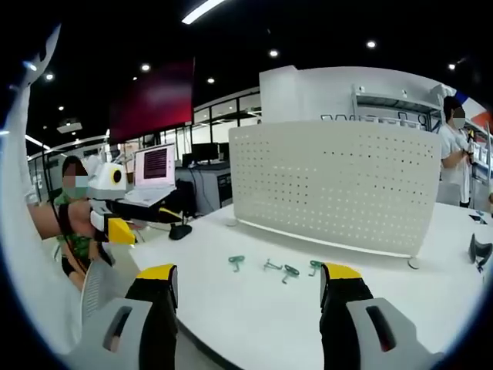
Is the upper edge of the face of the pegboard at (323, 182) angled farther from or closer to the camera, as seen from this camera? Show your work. Normal (right, down, forward): x=-0.60, y=0.22, z=-0.77
Result: closer to the camera
